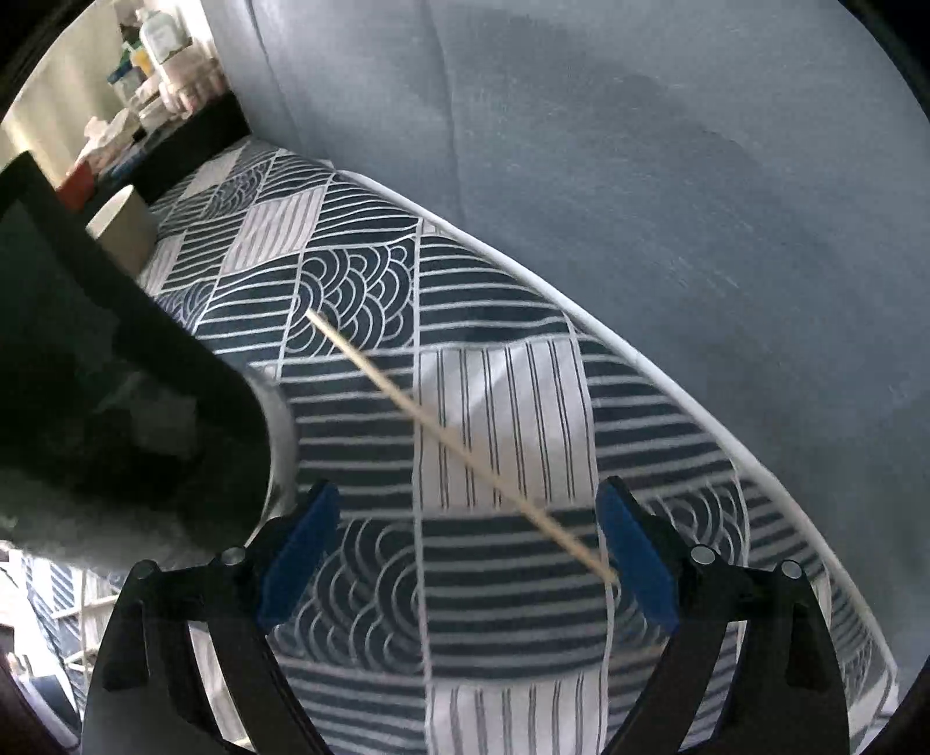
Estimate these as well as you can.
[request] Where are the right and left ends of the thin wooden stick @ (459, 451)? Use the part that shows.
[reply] (619, 581) and (307, 310)
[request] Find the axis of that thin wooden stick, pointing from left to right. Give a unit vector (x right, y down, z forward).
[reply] [0.74, 0.59, -0.32]
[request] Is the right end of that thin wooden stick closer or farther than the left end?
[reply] closer
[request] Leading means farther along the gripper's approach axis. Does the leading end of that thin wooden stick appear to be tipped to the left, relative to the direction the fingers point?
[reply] yes
